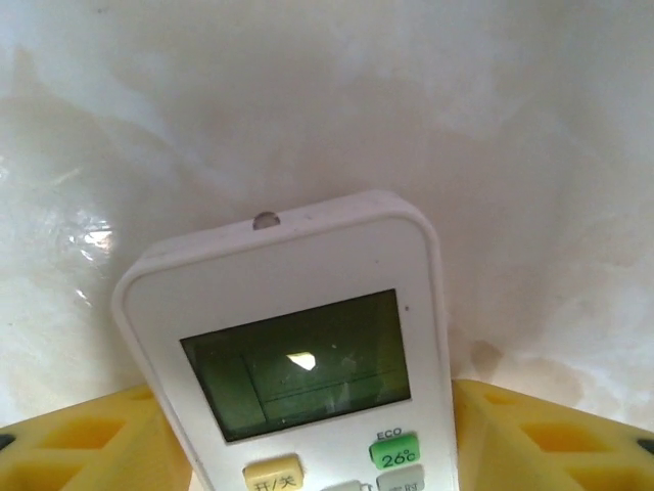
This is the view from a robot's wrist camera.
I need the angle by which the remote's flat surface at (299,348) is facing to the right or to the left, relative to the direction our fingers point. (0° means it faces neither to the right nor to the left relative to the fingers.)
right by 6 deg
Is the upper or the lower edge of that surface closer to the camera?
upper
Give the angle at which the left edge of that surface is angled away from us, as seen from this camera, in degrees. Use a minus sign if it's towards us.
-4
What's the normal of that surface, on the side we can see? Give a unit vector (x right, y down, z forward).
(0.12, 0.37, -0.92)
